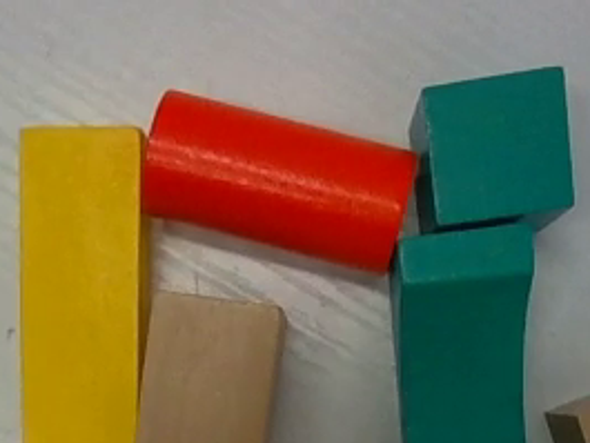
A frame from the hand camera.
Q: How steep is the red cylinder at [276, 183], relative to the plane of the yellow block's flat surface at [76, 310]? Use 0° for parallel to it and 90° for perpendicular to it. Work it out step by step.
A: Ends: left [146, 147]; right [404, 218]
Axis, right to left (right, down, forward): x=-0.96, y=-0.26, z=0.09
Other normal: x=-0.04, y=-0.19, z=-0.98
Result: 0 degrees
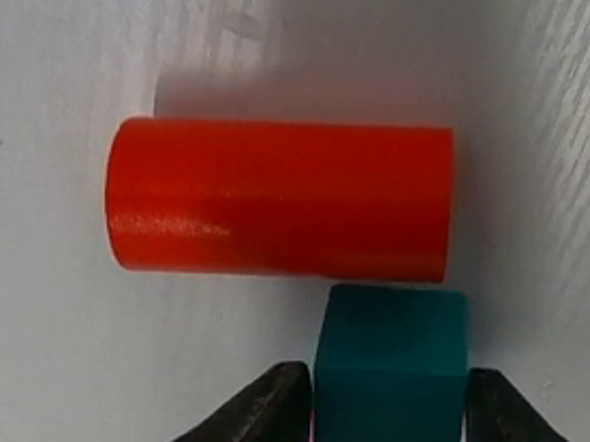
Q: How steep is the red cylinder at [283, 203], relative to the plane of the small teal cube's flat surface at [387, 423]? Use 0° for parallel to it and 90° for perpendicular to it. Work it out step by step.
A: Ends: left [105, 195]; right [451, 211]
Axis, right to left (right, down, forward): x=-0.99, y=-0.04, z=0.11
Other normal: x=-0.12, y=0.48, z=-0.87
Result: 0 degrees
